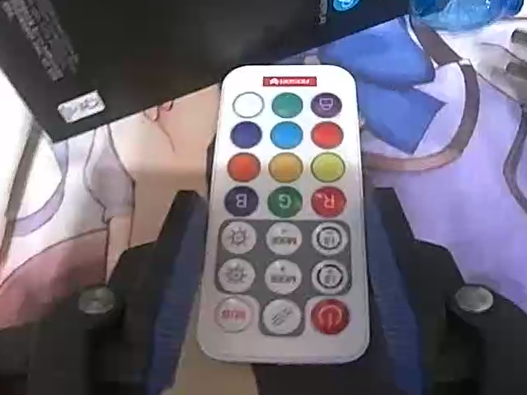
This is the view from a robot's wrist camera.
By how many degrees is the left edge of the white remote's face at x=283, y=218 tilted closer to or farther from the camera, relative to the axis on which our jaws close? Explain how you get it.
Normal (right, down, forward): [-0.05, -0.37, -0.93]
Line between the fingertips: [1.00, 0.01, -0.03]
Result: farther by 2 degrees
